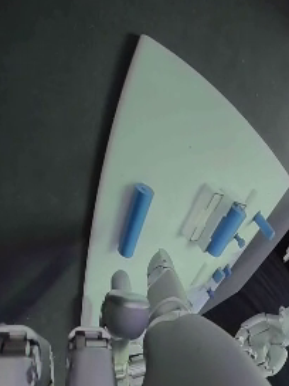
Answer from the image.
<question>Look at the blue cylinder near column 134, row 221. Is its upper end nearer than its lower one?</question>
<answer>yes</answer>
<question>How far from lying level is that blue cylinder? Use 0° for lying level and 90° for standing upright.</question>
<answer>1 degree</answer>
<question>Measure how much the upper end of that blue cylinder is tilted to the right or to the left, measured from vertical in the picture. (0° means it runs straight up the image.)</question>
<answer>18 degrees right</answer>
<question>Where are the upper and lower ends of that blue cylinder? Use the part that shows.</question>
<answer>column 146, row 185 and column 123, row 256</answer>
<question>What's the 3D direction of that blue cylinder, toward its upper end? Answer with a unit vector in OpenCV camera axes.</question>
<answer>(0.35, -0.85, -0.39)</answer>
